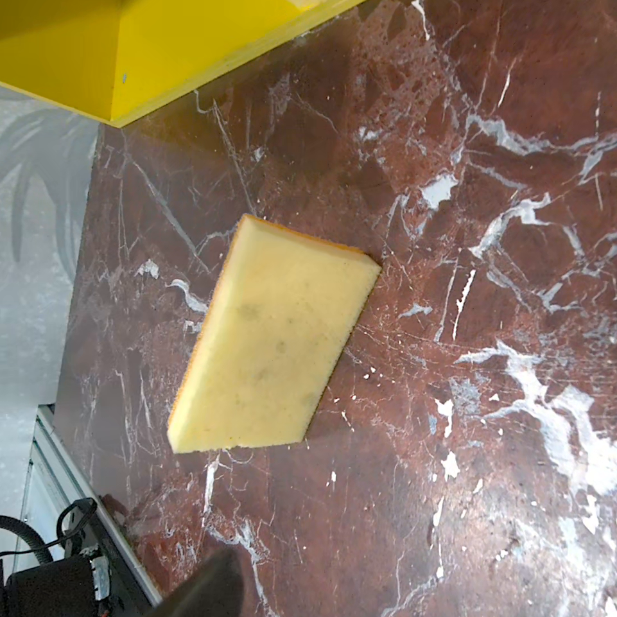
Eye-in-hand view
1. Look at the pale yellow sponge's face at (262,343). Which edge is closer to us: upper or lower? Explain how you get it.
Normal (right, down, forward): x=0.32, y=0.50, z=-0.81
Result: The upper edge.
